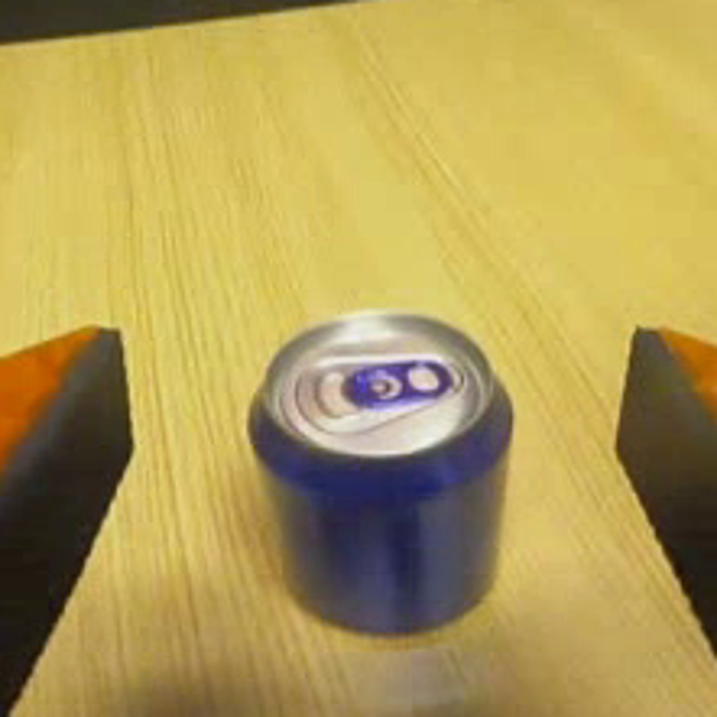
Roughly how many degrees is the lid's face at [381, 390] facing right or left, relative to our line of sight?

2° left.

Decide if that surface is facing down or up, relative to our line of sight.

Up.

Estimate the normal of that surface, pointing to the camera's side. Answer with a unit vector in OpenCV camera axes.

(-0.04, -0.56, -0.82)

